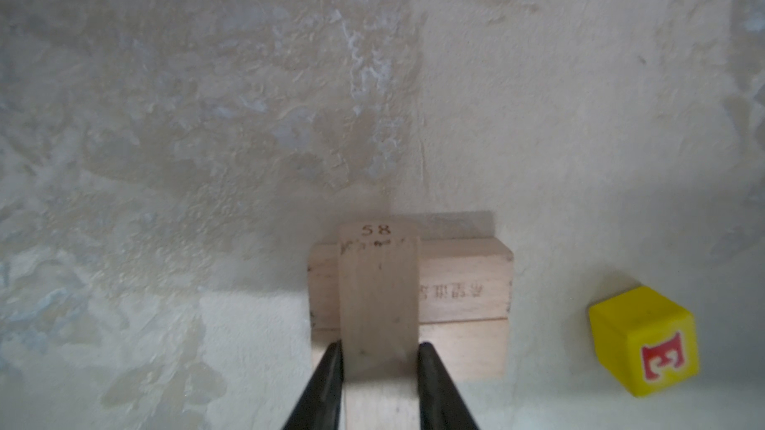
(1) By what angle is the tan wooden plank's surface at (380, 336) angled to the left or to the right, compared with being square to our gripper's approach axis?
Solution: right by 2°
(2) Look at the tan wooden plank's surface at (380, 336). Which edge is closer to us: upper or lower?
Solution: upper
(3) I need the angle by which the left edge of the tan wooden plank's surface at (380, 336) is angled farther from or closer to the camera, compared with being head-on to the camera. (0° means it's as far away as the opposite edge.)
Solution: closer by 4°
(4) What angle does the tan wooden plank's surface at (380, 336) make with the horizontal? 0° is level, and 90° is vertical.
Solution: 3°
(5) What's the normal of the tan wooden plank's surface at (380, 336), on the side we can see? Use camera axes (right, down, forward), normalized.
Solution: (0.05, 0.27, -0.96)
